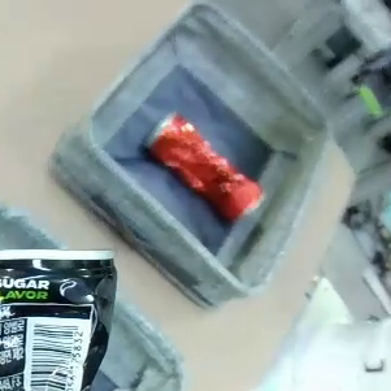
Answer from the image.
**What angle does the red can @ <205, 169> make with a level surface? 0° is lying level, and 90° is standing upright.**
3 deg.

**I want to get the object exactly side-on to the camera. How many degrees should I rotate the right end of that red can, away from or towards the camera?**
Turn it towards the camera by 7 deg.

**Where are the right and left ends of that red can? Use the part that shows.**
<251, 214> and <157, 127>

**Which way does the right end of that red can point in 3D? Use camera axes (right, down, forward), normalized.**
(0.73, 0.67, 0.14)

